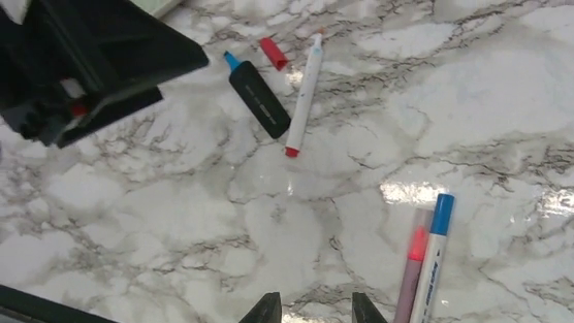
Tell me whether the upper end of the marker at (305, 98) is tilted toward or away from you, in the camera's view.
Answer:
Away from me
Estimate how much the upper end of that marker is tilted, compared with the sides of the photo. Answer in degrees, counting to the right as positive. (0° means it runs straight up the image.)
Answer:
14
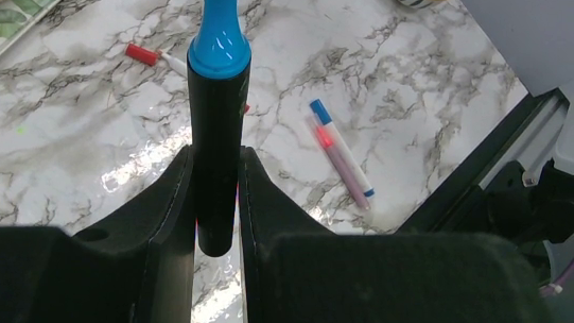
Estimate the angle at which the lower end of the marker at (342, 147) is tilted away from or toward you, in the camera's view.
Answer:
Away from me by 3°
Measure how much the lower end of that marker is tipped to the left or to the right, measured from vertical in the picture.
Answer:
To the right by 31°
